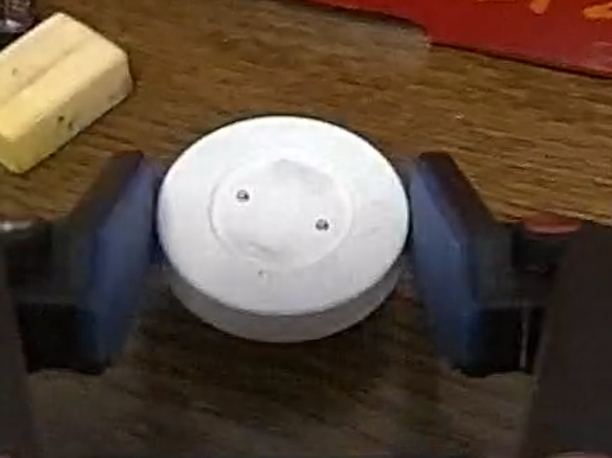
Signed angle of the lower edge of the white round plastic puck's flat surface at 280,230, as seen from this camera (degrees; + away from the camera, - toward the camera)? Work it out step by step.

Normal (right, down, forward): [0.05, -0.63, -0.78]
Result: -39

